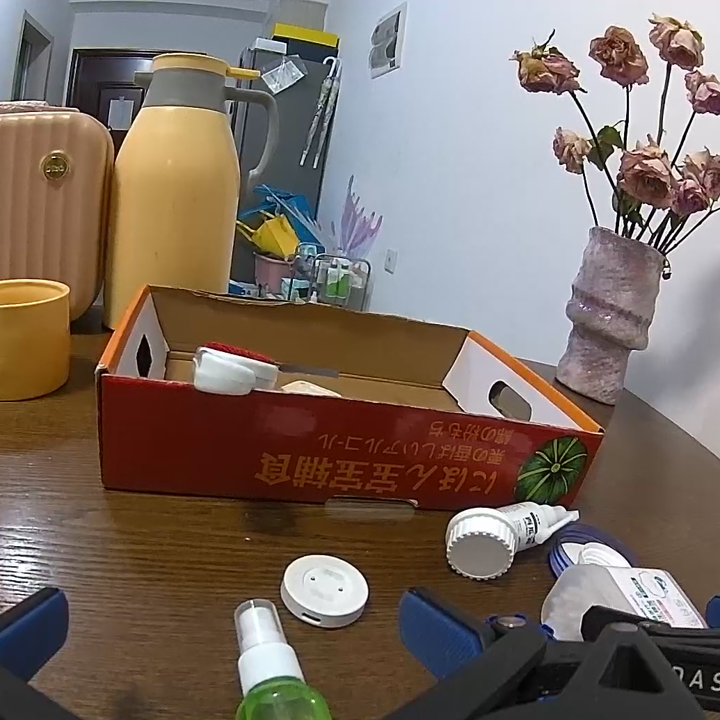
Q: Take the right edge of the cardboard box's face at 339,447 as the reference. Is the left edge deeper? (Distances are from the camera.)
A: No.
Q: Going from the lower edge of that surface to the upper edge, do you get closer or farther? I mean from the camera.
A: Closer.
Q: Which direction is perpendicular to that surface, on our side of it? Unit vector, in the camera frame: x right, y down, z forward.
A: [0.25, 0.40, -0.88]
